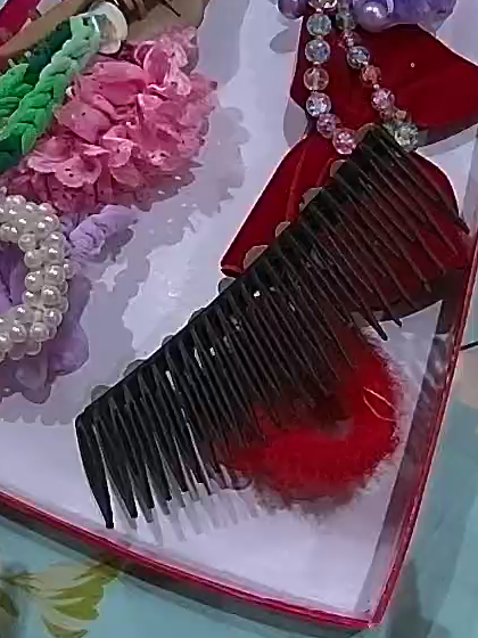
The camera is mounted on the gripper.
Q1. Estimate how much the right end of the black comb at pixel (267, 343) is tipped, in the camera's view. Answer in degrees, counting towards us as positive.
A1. 15

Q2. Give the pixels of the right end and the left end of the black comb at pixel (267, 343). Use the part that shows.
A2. (444, 180) and (85, 500)

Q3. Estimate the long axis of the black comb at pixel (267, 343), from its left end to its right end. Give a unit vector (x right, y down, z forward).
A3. [0.72, -0.66, -0.24]

